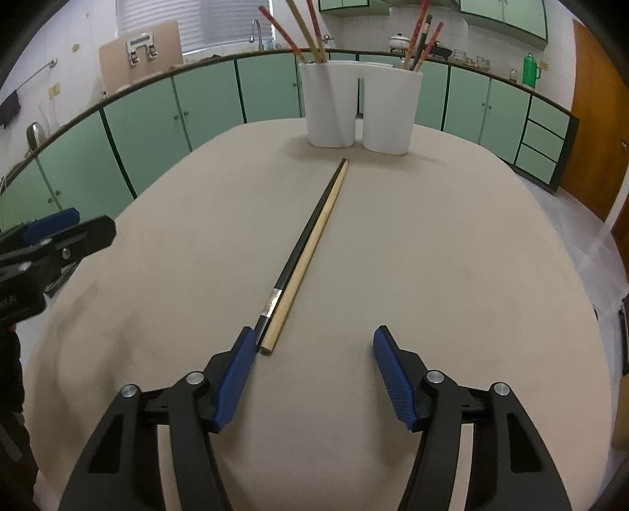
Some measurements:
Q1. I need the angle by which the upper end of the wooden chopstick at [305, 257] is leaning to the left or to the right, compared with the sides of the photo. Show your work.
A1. Ends: upper [348, 160]; lower [263, 354]
Result: Right by 24 degrees

